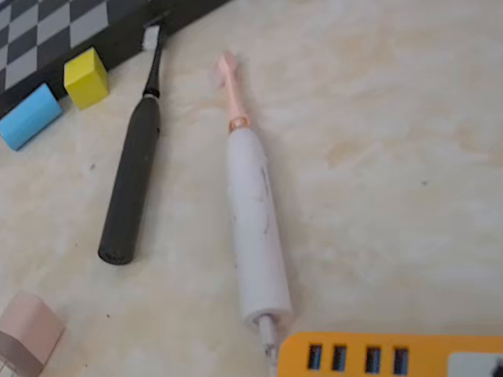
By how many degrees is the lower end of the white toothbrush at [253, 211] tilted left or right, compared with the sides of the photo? right by 8 degrees
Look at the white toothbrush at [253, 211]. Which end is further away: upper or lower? upper
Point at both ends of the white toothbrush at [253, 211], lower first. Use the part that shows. [275, 363] and [229, 50]
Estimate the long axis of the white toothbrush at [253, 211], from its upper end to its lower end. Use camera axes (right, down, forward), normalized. x=0.14, y=0.71, z=-0.69
